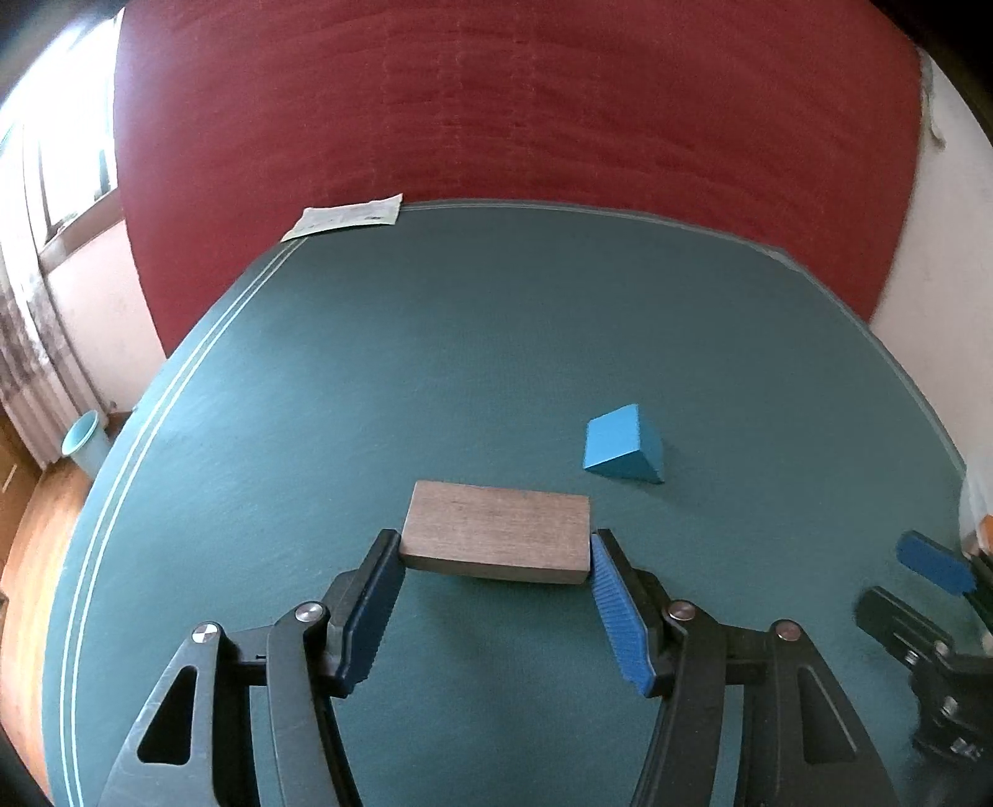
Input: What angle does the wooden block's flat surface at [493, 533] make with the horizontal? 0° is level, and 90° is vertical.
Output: 5 deg.
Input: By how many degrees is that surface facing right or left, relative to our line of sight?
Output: Right by 1 deg.
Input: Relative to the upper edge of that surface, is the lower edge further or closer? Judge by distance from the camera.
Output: Closer.
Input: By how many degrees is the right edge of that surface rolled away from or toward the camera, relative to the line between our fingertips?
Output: Away by 1 deg.
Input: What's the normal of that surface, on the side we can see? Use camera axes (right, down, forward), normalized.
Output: (0.03, -0.75, -0.66)
